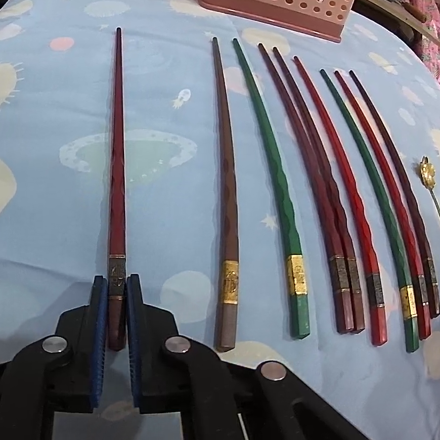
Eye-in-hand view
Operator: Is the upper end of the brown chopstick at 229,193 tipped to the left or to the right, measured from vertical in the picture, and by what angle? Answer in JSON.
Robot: {"direction": "left", "degrees": 2}
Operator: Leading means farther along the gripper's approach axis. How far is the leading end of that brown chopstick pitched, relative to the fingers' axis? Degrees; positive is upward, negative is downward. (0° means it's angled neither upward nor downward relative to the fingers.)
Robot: 43
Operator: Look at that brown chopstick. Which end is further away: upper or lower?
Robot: upper
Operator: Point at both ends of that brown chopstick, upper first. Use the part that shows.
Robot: 213,37 and 224,351
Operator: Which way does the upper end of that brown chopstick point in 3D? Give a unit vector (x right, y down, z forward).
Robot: x=0.00, y=-0.87, z=0.49
